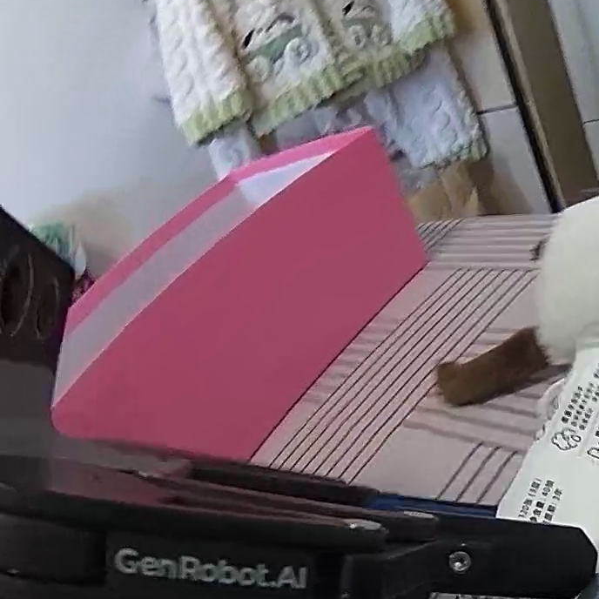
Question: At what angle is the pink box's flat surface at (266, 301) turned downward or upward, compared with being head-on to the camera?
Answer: 1 degree up.

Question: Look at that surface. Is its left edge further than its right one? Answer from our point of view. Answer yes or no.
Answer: No.

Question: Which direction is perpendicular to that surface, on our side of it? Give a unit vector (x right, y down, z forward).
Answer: x=0.58, y=-0.01, z=-0.81

